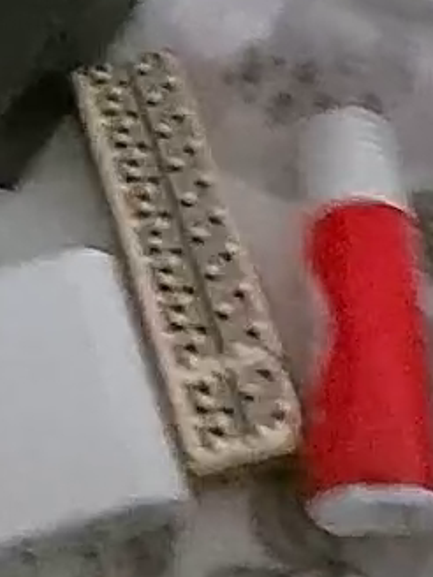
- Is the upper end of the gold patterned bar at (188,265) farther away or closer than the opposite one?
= farther away
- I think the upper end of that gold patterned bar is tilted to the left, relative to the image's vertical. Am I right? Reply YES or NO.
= YES
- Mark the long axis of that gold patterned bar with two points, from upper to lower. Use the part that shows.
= (123,61) and (251,470)
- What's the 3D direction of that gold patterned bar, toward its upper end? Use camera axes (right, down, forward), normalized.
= [-0.28, -0.88, 0.40]
